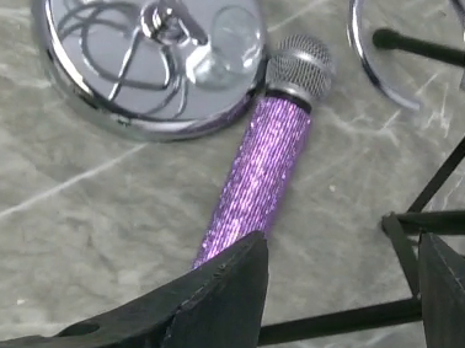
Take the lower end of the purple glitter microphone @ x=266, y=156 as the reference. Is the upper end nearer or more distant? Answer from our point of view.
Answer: More distant.
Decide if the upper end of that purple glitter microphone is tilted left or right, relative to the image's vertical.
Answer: Right.
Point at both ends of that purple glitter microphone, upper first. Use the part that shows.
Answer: x=316, y=39 and x=215, y=274
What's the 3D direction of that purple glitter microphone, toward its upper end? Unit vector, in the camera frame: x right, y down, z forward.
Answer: (0.39, -0.91, 0.15)
